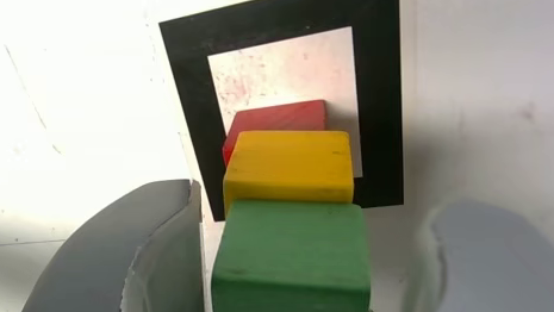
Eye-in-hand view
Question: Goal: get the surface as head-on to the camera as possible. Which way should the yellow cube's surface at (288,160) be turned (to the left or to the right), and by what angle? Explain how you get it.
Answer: Normal (right, down, forward): [-0.04, -0.89, -0.46]
Result: Turn it 3 deg right.

